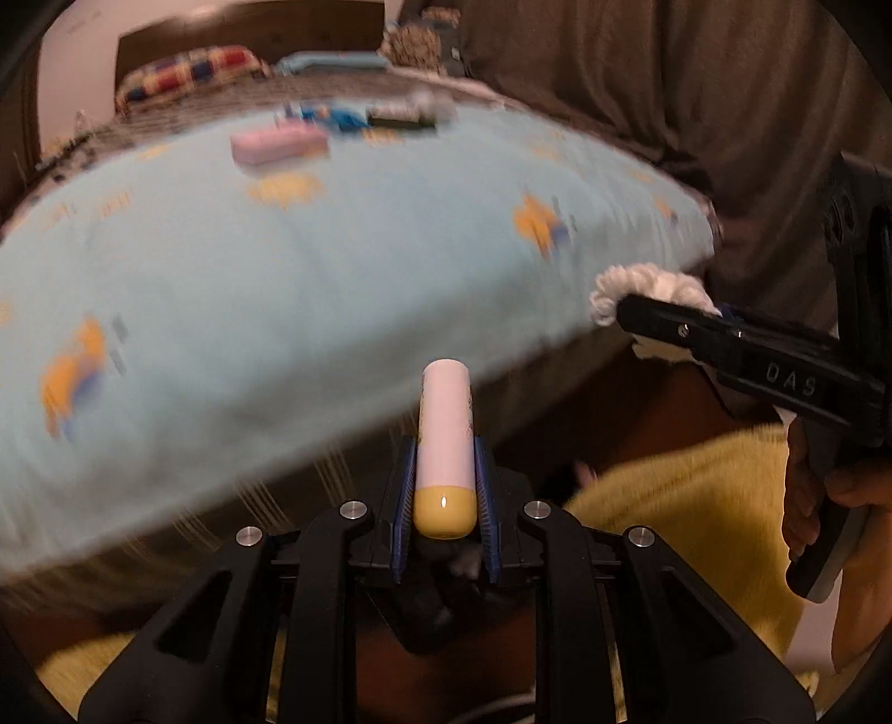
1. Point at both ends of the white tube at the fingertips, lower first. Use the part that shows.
x=444, y=540 and x=449, y=359
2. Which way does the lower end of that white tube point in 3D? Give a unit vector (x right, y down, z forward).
x=-0.02, y=0.66, z=-0.75
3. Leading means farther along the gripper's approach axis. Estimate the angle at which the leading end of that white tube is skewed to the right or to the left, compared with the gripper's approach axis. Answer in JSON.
{"direction": "right", "degrees": 2}
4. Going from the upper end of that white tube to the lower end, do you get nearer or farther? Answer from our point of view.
Nearer.
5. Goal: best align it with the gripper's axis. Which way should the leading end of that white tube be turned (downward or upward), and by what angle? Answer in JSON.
{"turn": "down", "degrees": 26}
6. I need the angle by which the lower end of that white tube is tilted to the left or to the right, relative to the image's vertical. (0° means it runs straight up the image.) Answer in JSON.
{"direction": "left", "degrees": 2}
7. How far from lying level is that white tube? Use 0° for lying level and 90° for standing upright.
9 degrees.
